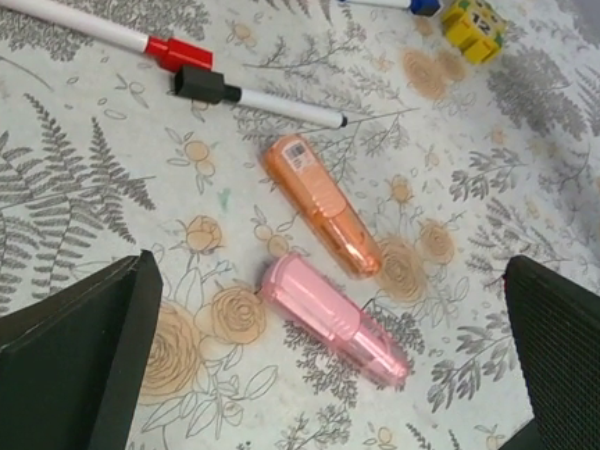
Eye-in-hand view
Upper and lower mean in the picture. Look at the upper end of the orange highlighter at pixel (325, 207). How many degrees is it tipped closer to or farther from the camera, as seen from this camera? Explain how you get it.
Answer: Ends: upper (278, 140); lower (372, 275)
Axis, lower to upper (right, down, forward): (-0.57, -0.82, -0.03)
Result: 2 deg closer
